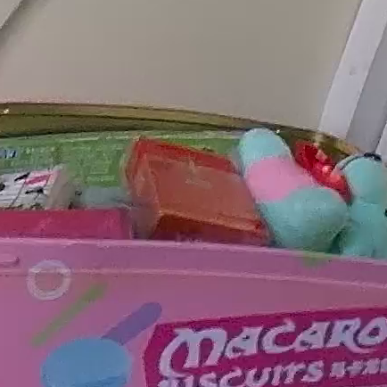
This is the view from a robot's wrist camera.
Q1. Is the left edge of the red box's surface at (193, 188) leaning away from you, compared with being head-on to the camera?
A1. No

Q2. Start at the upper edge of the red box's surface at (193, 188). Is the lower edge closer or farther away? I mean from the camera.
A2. Closer

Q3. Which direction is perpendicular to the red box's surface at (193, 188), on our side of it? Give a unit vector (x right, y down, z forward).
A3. (0.36, -0.83, -0.43)

